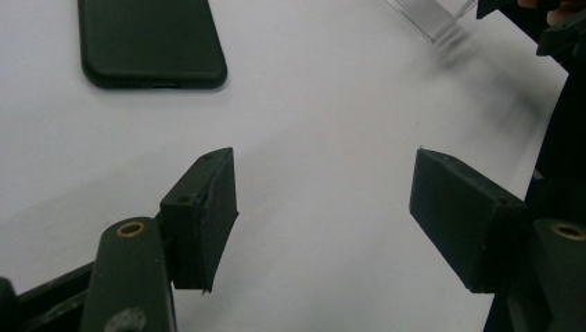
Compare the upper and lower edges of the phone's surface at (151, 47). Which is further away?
The upper edge
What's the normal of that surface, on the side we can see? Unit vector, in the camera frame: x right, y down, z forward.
x=0.37, y=-0.43, z=-0.82
